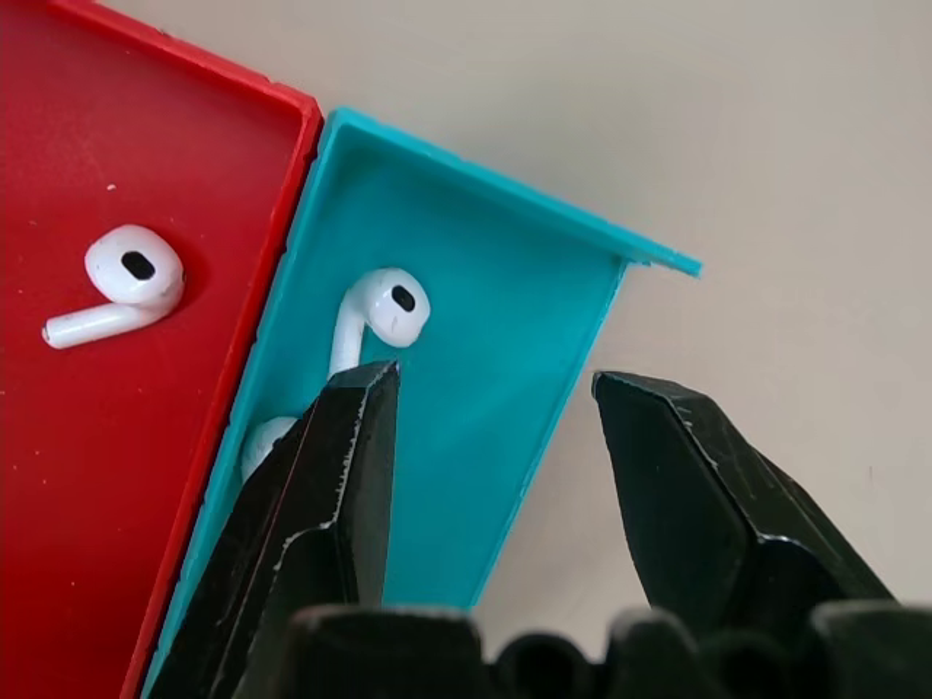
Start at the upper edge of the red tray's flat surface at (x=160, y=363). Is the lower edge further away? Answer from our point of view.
yep
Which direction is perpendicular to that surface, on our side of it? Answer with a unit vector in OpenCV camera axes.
(0.14, 0.26, -0.96)
